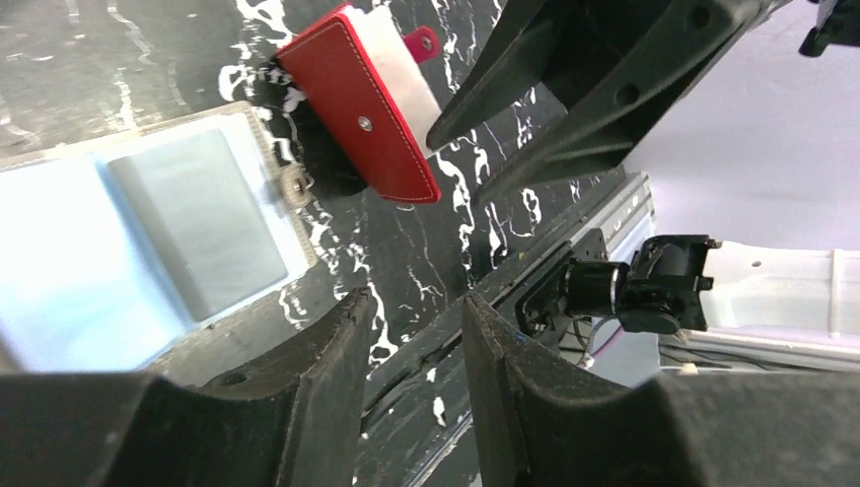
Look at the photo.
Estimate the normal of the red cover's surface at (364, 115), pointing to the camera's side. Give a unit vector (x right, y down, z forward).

x=-0.56, y=0.65, z=-0.52

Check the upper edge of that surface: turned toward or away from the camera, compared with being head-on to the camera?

Toward

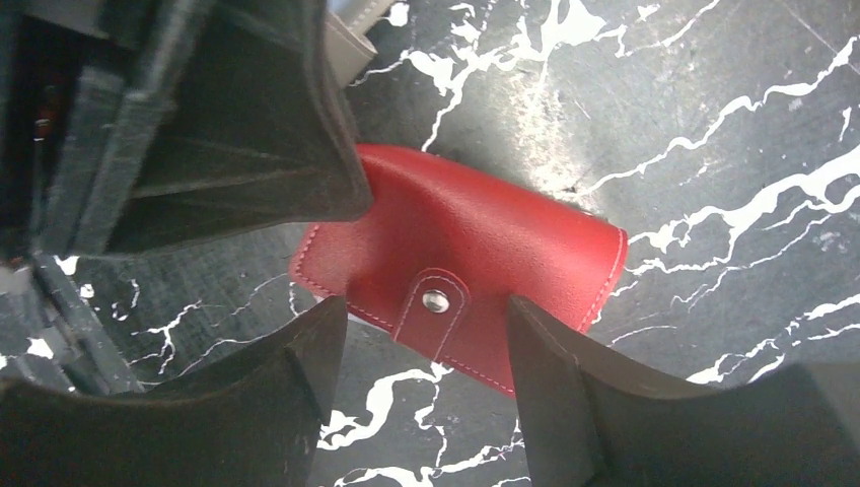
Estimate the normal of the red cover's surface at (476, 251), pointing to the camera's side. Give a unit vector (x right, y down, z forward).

x=-0.13, y=0.20, z=-0.97

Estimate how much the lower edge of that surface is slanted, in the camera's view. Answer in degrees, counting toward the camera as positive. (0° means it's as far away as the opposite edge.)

-13

